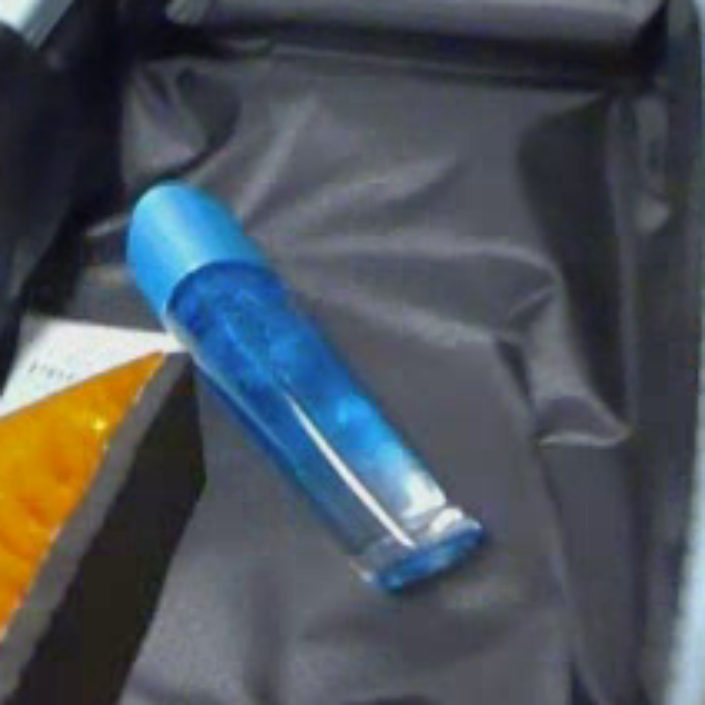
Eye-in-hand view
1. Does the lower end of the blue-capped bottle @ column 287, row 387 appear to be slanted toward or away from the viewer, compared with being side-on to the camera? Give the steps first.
Ends: lower column 441, row 573; upper column 147, row 191
Axis, upper to lower (right, down, forward): x=0.55, y=0.80, z=-0.26
Result: toward the viewer
